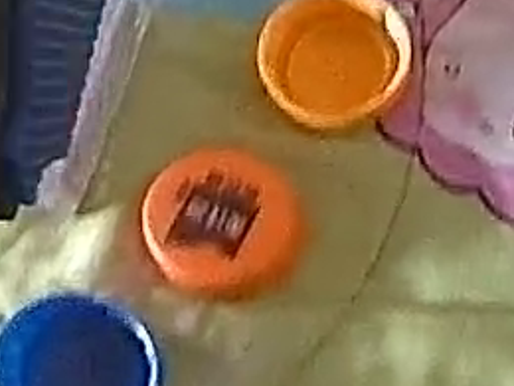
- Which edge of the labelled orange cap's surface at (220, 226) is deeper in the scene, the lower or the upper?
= The upper edge.
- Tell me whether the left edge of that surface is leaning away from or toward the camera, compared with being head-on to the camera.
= Away from the camera.
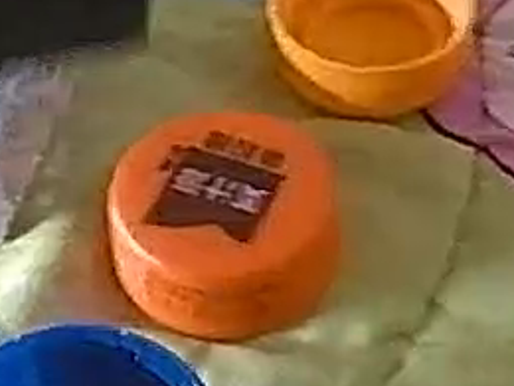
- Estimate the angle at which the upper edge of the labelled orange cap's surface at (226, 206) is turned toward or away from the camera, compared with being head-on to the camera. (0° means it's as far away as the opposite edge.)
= Away from the camera by 39°.
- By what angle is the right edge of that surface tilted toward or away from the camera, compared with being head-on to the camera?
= Toward the camera by 5°.
